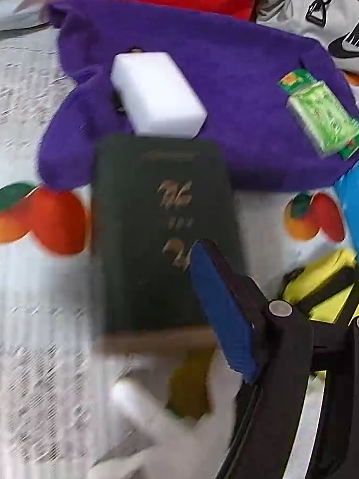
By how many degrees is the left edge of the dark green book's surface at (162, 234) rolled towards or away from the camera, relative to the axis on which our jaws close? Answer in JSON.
{"direction": "towards", "degrees": 4}
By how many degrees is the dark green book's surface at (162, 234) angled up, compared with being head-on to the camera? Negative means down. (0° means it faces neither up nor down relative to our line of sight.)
21
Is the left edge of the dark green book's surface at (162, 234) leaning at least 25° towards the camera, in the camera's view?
Nope
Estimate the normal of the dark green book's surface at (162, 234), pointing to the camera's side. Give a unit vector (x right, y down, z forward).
x=0.32, y=-0.33, z=-0.89
